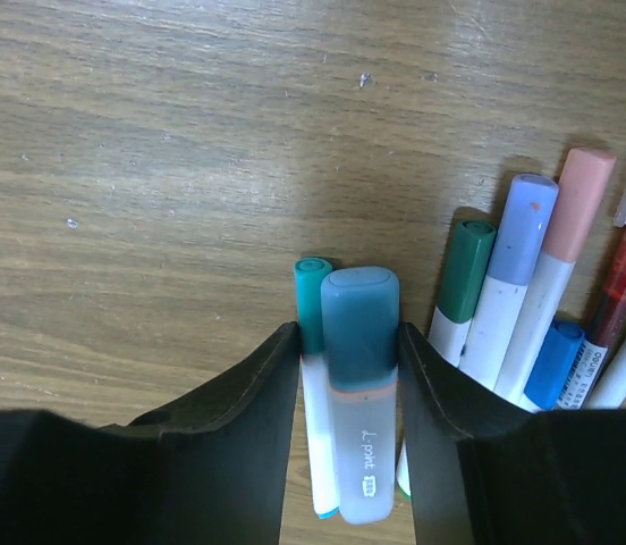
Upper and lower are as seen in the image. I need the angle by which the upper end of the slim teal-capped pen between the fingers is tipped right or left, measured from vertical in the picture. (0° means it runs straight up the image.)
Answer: Left by 5 deg.
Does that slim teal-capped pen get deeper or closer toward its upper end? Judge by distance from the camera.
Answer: Closer.
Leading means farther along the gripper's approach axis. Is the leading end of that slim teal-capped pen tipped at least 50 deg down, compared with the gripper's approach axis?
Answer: No.
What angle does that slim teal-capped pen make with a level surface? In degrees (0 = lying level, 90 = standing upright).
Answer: 2 deg.
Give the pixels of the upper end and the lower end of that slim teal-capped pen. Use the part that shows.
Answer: (304, 257) and (325, 517)
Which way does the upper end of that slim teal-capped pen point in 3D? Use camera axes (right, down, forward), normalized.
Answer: x=-0.06, y=-0.90, z=-0.44
